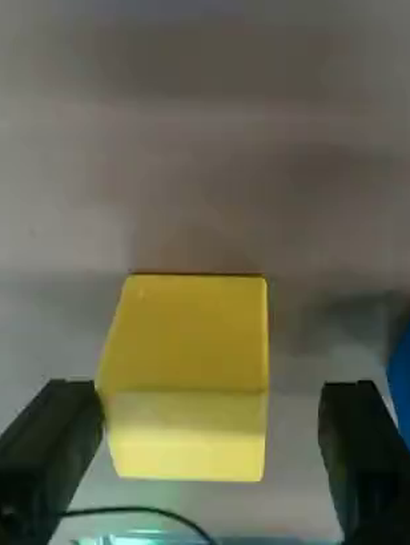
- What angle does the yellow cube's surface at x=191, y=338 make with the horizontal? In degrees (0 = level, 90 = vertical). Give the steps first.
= Normal (right, down, forward): [-0.04, -0.79, -0.62]
Up: [-0.08, 0.63, -0.77]
Result: 89 degrees
